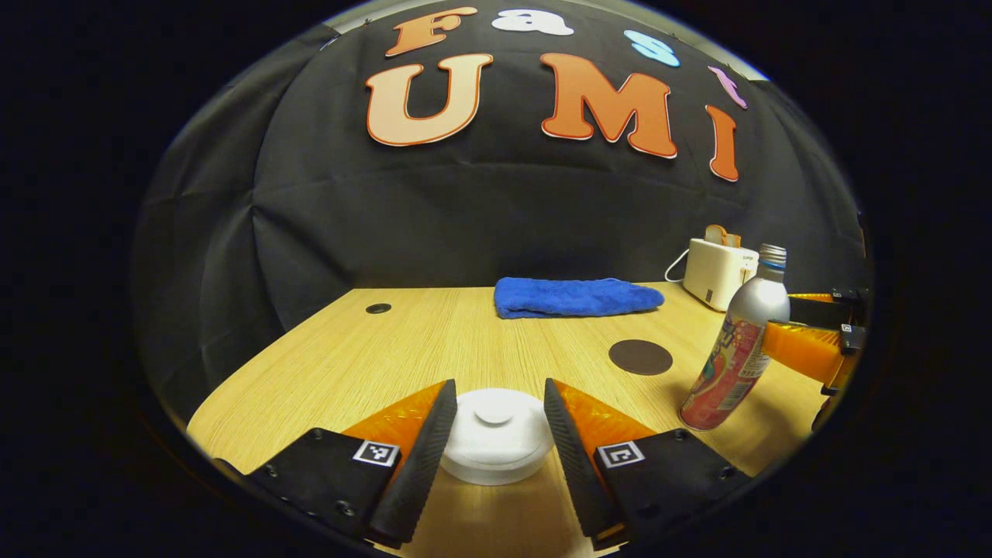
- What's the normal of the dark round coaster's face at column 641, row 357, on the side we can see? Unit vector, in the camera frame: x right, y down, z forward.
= x=-0.04, y=-0.96, z=-0.28
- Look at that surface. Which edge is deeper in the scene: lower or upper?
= The upper edge.
